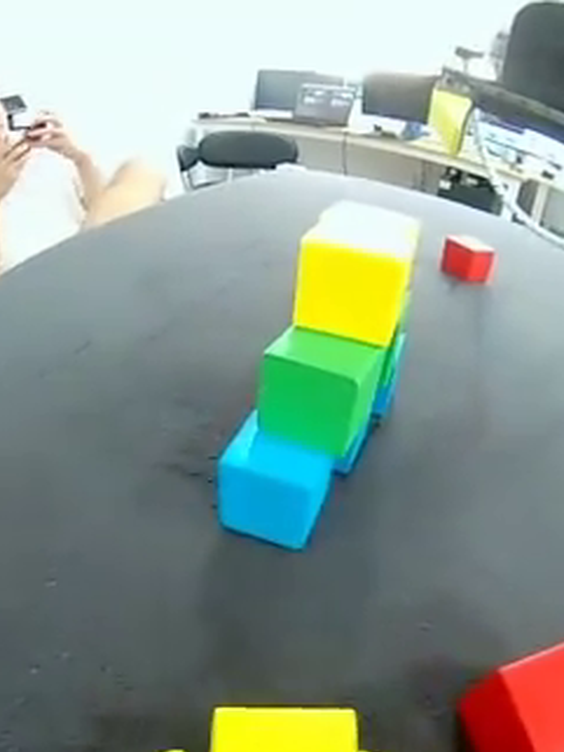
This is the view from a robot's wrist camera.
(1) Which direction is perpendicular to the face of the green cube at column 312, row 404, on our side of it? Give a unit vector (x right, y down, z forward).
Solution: x=-0.36, y=0.40, z=-0.84
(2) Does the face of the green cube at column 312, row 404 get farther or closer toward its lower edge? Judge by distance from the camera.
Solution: farther
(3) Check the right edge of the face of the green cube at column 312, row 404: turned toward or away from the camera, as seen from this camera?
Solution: toward
